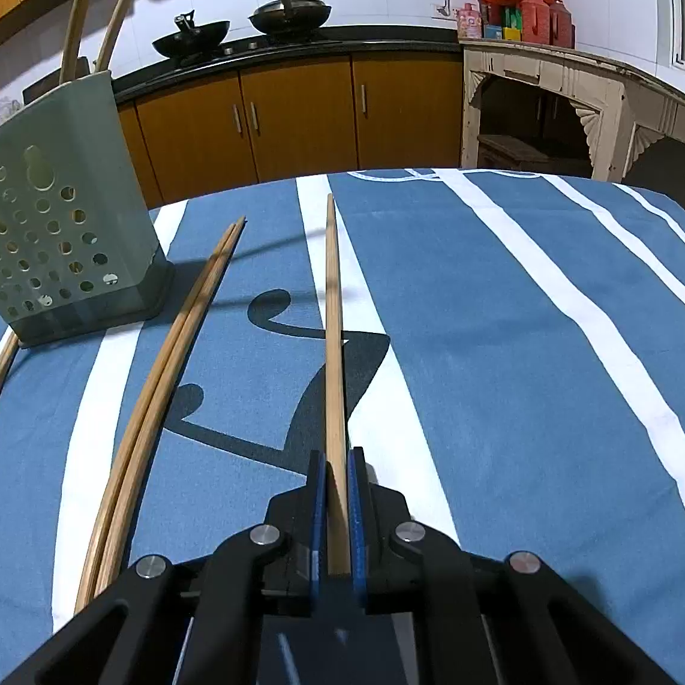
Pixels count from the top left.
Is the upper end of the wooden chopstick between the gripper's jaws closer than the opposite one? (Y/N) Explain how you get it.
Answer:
Ends: upper column 331, row 193; lower column 339, row 574
Axis, lower to upper (right, down, forward): (-0.03, -0.69, 0.72)
Result: N
